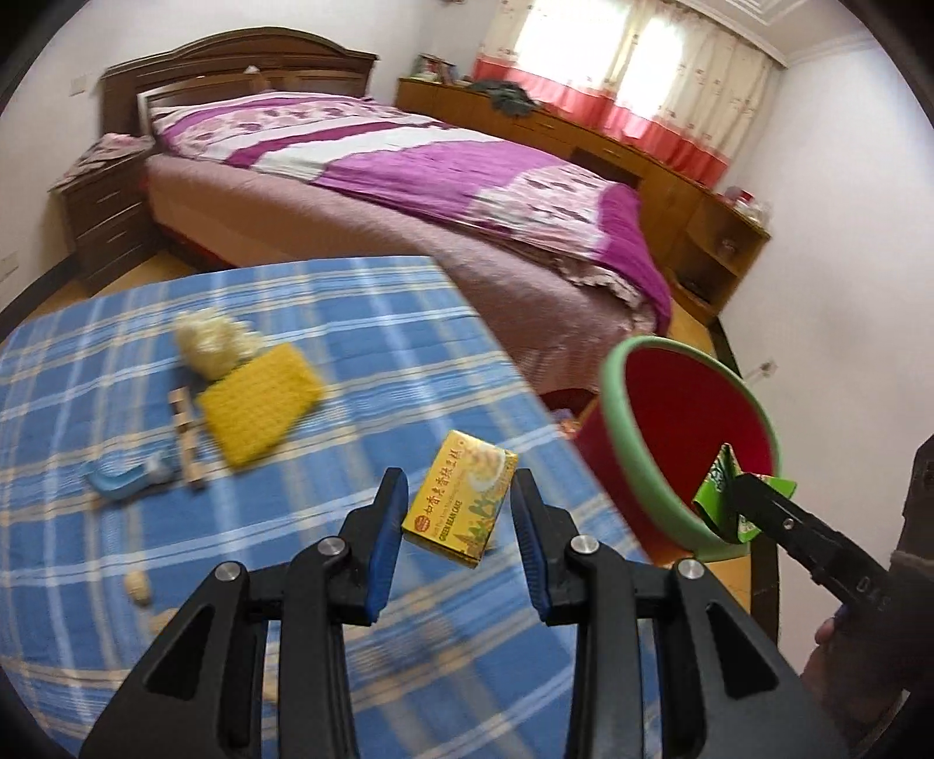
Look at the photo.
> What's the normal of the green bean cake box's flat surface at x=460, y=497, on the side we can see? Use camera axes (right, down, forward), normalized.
(0.13, -0.60, -0.79)
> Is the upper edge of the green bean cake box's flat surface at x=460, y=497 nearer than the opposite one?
No.
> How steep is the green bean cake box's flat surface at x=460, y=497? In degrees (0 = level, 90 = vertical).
11 deg.
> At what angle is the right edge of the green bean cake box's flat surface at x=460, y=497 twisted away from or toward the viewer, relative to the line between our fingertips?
6 deg away from the viewer.
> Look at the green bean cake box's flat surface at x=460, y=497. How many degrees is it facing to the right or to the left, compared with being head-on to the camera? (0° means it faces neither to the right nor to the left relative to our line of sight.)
7 deg to the right.
